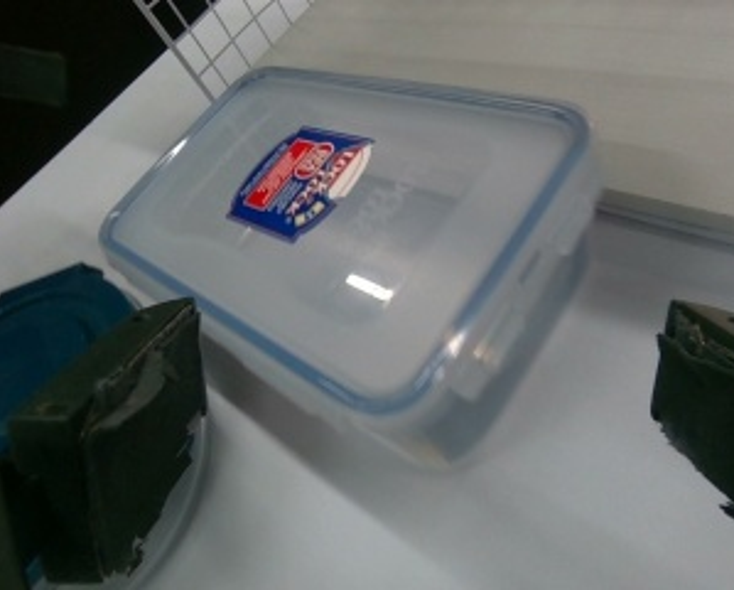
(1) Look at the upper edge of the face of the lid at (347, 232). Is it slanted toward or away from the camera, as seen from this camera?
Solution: Away from the camera
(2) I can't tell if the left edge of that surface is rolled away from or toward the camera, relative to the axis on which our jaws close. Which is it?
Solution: Away from the camera
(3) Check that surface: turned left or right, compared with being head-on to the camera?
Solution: Left
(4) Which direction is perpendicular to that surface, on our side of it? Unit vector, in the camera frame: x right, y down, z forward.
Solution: x=-0.40, y=-0.52, z=-0.75
